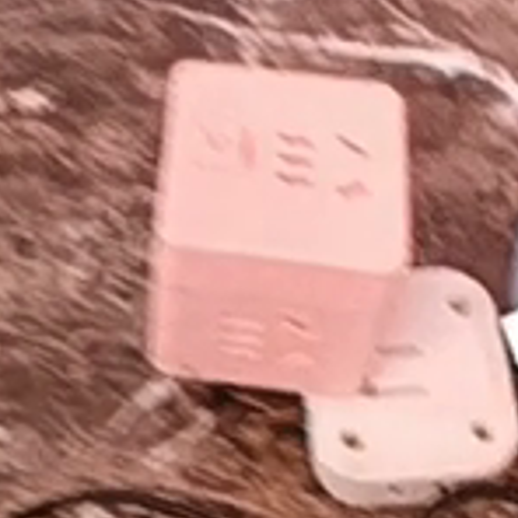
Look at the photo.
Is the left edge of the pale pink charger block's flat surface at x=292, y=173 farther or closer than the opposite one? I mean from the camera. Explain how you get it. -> Normal (right, down, forward): (0.09, -0.57, -0.81)
Result: Closer
